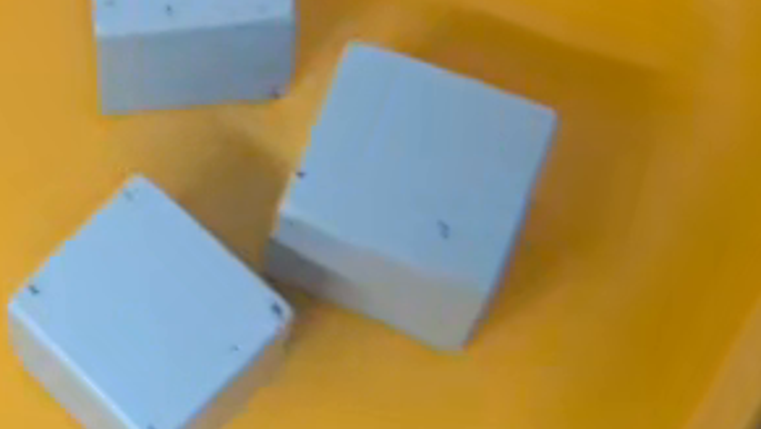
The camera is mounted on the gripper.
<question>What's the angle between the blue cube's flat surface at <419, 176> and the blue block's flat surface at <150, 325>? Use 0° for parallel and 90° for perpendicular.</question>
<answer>1°</answer>
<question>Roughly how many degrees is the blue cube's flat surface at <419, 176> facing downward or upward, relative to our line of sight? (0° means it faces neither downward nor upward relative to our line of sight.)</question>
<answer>up by 22°</answer>
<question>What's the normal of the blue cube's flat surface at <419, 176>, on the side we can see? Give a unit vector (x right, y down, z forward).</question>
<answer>(0.11, -0.36, -0.93)</answer>
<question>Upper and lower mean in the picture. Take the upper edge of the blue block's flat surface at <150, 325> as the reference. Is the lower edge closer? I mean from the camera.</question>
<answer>yep</answer>
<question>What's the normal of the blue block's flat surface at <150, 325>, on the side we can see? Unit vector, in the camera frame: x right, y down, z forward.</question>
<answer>(0.11, -0.33, -0.94)</answer>
